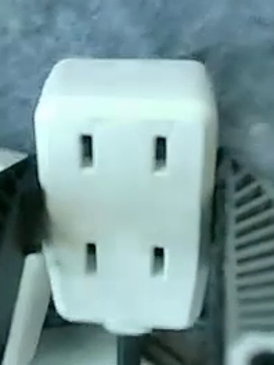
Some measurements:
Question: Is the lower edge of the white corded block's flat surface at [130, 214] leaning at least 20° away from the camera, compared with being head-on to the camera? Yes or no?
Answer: Yes.

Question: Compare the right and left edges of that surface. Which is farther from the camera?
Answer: Left.

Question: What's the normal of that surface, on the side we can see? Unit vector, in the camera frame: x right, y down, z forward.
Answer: [-0.10, 0.56, -0.82]

